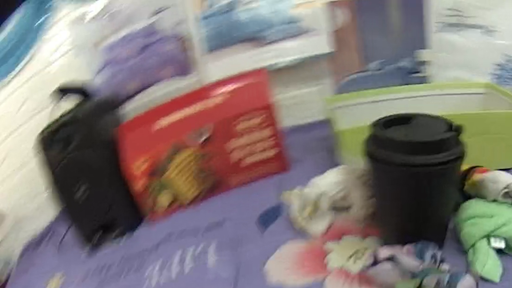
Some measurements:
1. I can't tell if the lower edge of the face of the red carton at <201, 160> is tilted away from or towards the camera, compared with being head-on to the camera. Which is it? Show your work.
Normal (right, down, forward): x=0.05, y=0.24, z=-0.97
Result: away
